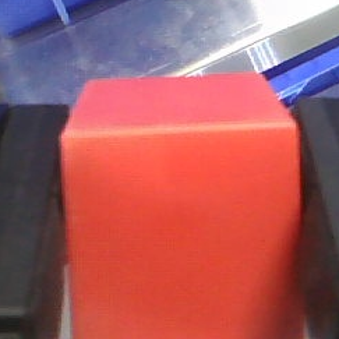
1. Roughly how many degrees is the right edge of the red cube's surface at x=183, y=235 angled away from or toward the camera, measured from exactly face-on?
Away from the camera by 6 degrees.
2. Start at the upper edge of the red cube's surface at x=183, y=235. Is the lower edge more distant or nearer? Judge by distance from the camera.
More distant.
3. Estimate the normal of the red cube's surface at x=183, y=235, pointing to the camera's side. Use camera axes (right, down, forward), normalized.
[0.07, 0.40, -0.91]
